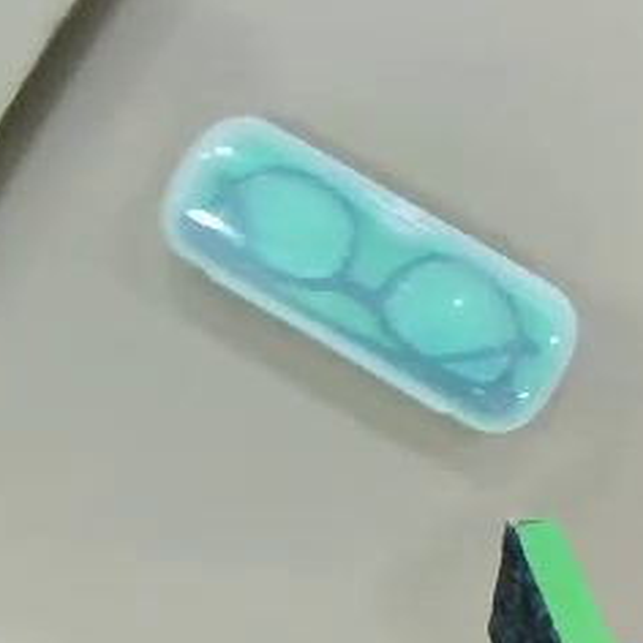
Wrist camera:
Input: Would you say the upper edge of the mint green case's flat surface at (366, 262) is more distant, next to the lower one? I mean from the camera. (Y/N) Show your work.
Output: Normal (right, down, forward): (-0.02, -0.20, -0.98)
Result: Y
